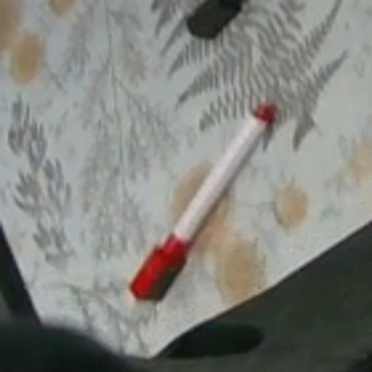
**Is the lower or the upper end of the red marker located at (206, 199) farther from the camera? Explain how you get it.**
Ends: upper (270, 103); lower (138, 300)
Axis, lower to upper (right, down, forward): [0.49, -0.79, -0.36]
Result: lower

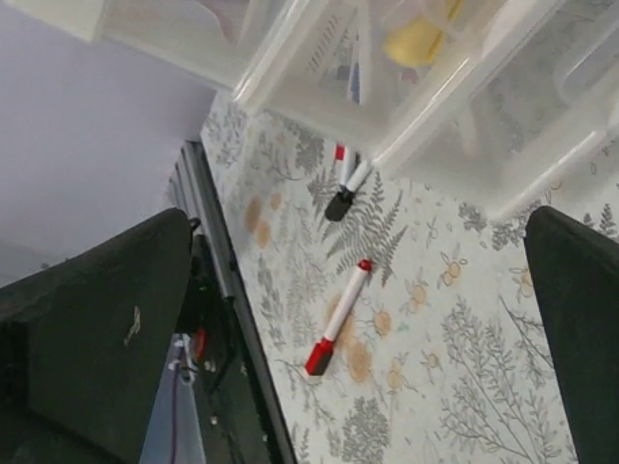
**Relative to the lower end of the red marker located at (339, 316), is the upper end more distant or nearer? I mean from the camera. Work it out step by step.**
Ends: upper (367, 259); lower (310, 375)
Axis, lower to upper (right, down, forward): [0.38, -0.84, -0.38]
Result: nearer

